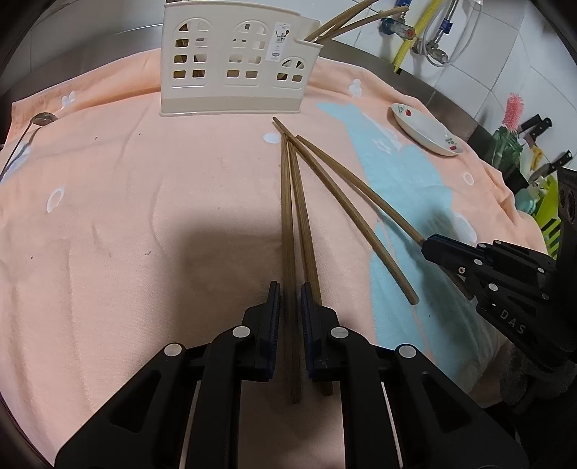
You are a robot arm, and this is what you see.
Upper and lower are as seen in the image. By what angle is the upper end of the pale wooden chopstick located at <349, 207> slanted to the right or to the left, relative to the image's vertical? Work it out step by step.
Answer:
Ends: upper <272, 118>; lower <415, 304>
Result: 38 degrees left.
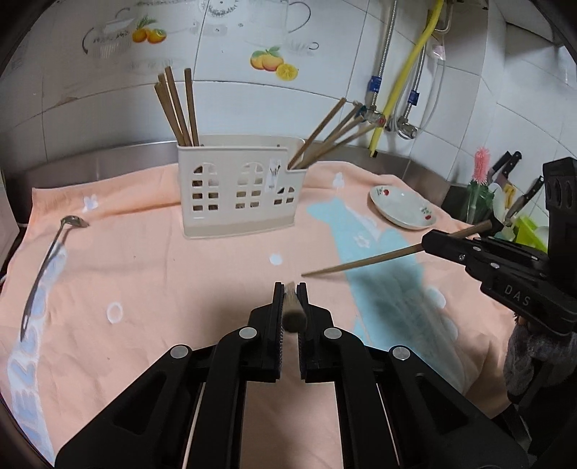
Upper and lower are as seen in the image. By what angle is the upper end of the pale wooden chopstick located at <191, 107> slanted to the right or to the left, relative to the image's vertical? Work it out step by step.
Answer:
Ends: upper <187, 68>; lower <196, 146>
Result: 6 degrees left.
